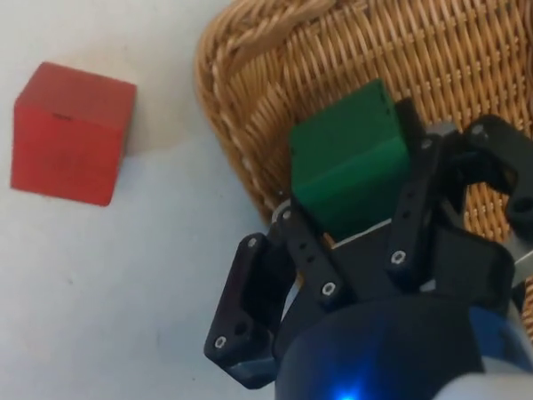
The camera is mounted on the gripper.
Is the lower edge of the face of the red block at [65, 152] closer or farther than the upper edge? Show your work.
Normal (right, down, forward): [0.07, 0.59, -0.81]
Result: Farther

